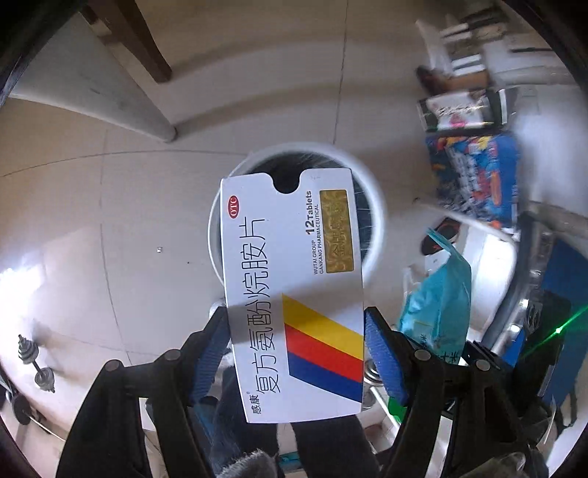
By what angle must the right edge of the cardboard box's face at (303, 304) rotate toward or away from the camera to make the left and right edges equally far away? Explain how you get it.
Normal (right, down, forward): [0.03, -0.12, -0.99]
Result: turn it 4 degrees toward the camera

